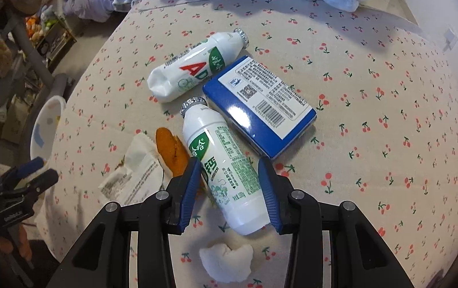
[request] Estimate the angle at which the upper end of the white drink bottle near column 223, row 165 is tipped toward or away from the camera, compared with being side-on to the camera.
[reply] 19 degrees away from the camera
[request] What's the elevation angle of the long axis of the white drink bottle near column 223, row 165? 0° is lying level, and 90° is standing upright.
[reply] 3 degrees
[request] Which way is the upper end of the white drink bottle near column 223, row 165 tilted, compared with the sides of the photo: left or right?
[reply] Left
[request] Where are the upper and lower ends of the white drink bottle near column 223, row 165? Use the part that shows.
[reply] column 190, row 98 and column 258, row 229
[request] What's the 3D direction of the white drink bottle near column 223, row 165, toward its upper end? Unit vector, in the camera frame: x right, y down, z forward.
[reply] (-0.45, -0.82, 0.36)
